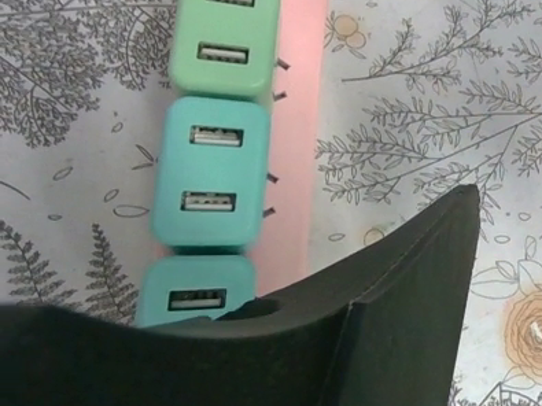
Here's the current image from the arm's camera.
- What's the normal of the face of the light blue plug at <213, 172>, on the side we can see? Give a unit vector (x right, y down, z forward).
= x=0.04, y=-0.12, z=-0.99
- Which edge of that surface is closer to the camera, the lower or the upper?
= the lower edge
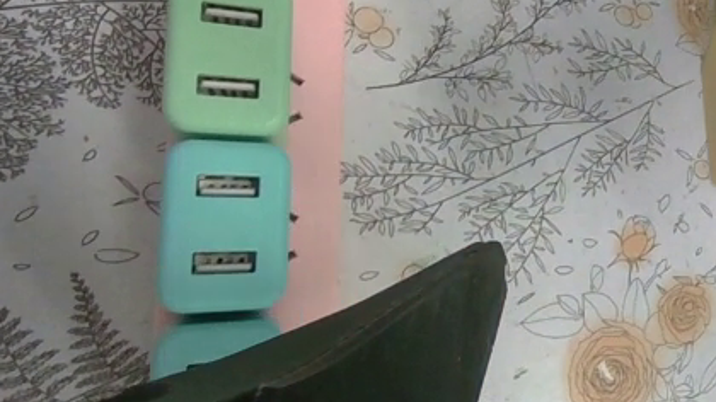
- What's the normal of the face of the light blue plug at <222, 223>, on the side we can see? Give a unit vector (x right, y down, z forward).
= x=0.15, y=-0.10, z=-0.98
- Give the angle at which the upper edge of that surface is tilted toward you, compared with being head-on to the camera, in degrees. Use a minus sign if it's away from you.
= -4
